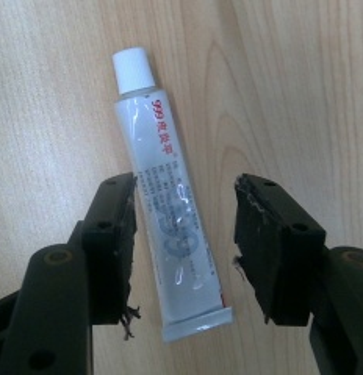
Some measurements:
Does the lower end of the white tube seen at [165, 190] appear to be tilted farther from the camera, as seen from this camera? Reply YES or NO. YES
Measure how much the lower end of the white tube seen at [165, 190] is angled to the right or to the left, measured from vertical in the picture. Right by 15°.
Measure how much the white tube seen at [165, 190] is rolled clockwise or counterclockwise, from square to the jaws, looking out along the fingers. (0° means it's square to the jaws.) CCW by 15°.
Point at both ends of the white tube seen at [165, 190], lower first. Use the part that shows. [203, 333] and [127, 49]
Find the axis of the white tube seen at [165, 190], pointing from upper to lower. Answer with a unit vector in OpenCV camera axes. (0.23, 0.93, 0.27)
